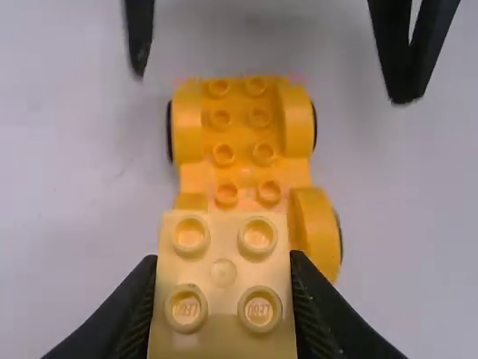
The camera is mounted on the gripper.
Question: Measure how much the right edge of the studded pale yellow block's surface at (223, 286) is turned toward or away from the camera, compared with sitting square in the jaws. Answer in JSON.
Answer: {"direction": "toward", "degrees": 1}

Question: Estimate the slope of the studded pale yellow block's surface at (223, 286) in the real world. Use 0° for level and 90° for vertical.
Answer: 4 degrees

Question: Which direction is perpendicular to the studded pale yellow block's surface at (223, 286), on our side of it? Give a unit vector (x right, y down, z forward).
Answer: (0.01, -0.41, -0.91)

